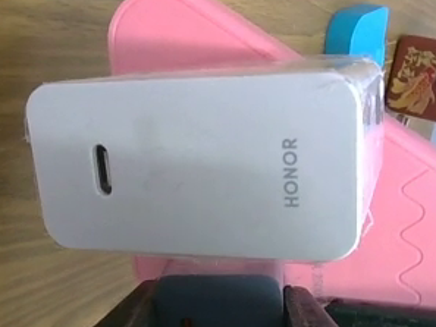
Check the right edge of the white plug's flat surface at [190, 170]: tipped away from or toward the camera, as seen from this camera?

toward

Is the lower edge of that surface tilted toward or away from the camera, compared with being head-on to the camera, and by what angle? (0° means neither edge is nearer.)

15° away

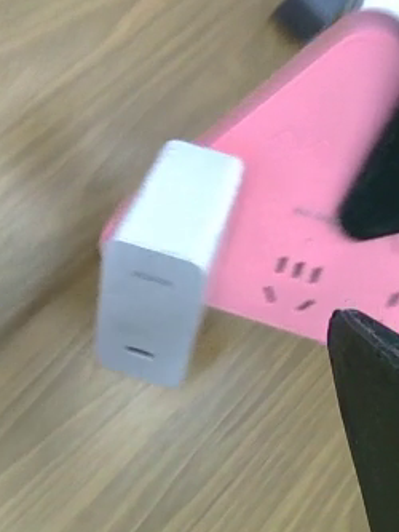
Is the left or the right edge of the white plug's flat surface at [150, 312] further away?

left

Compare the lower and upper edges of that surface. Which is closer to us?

upper

